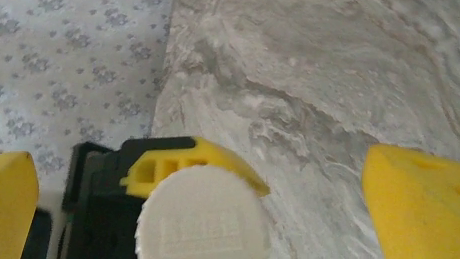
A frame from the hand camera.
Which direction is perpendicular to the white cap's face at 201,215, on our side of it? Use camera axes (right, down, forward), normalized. [0.00, -0.30, -0.95]
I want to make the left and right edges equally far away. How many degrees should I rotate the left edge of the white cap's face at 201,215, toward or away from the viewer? Turn it 4° toward the viewer.
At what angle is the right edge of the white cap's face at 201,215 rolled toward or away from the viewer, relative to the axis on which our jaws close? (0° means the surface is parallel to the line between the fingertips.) 4° toward.
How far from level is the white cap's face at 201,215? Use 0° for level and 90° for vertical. 56°.
